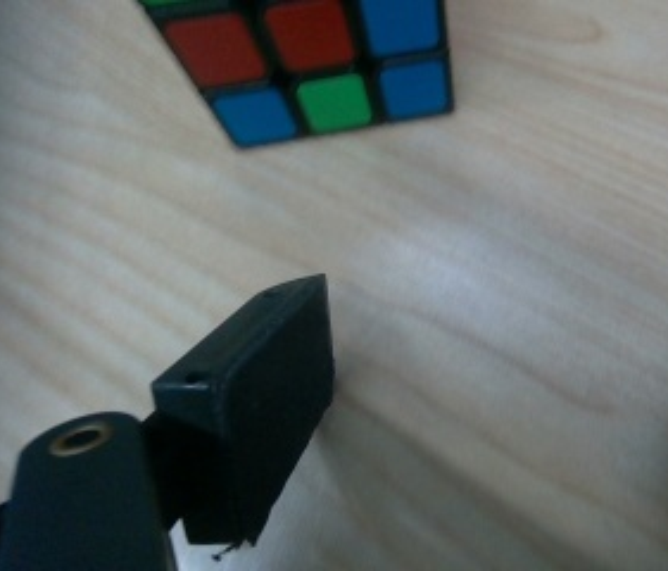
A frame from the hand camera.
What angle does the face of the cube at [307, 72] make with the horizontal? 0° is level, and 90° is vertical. 87 deg.
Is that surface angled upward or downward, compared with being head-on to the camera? Down.
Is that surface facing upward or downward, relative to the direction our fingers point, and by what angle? Down by 44 deg.
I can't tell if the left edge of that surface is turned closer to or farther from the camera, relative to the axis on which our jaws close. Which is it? Closer.
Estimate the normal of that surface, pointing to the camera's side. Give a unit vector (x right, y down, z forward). (0.07, 0.86, -0.51)
